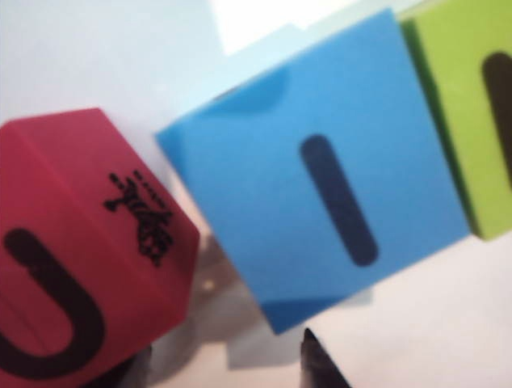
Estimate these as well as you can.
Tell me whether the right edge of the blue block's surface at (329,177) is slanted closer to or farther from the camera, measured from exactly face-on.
Farther from the camera
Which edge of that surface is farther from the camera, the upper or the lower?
The lower edge
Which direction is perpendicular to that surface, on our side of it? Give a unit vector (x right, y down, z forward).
x=0.11, y=0.26, z=-0.96
